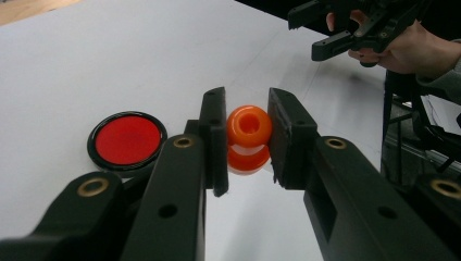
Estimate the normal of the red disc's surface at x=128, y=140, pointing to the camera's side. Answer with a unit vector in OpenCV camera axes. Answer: [0.17, -0.63, -0.76]
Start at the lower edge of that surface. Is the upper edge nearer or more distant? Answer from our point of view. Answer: more distant
